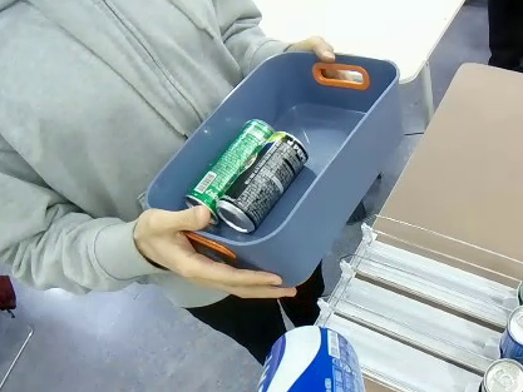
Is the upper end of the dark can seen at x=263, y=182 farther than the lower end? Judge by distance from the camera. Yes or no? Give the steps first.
Ends: upper x=296, y=138; lower x=230, y=227
Axis, lower to upper (right, down, forward): [0.55, -0.76, 0.34]
Result: yes
